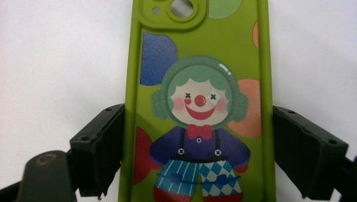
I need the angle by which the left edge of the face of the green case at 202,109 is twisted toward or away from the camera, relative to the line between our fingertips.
Away from the camera by 1 degree.
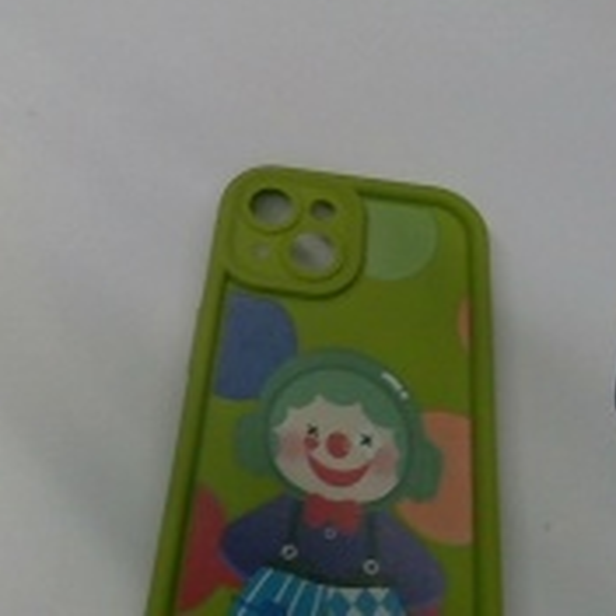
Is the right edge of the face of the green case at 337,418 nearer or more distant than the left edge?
More distant.
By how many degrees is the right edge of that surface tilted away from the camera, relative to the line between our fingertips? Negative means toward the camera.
-3
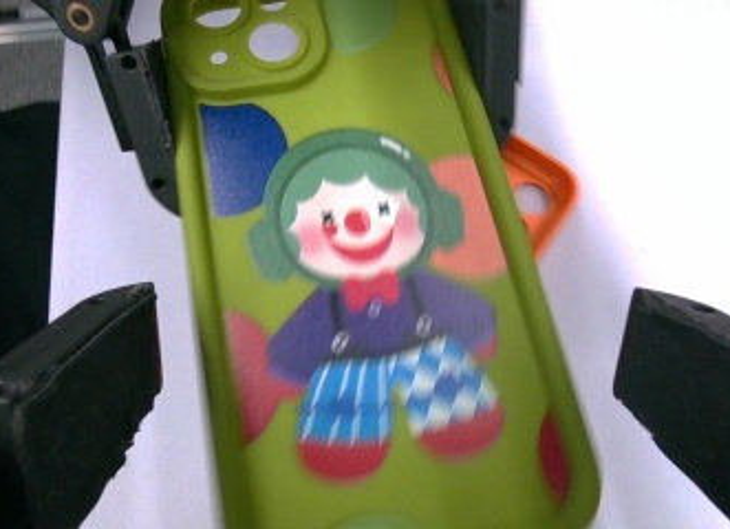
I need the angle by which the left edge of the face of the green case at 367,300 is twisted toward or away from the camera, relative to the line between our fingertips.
Toward the camera by 4 degrees.
